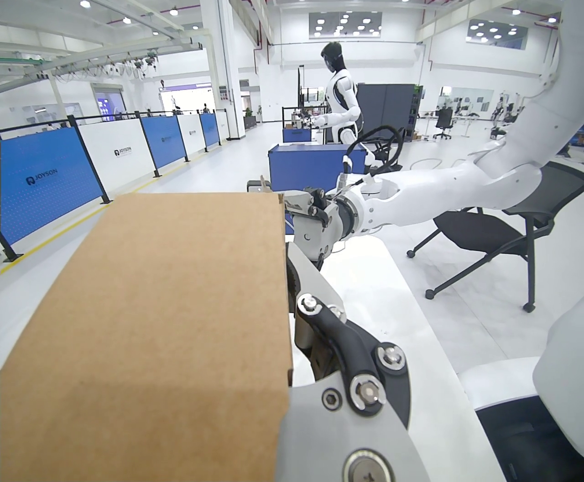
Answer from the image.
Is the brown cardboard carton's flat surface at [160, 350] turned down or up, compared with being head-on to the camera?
up

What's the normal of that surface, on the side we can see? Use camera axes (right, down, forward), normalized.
(0.07, -0.68, -0.73)

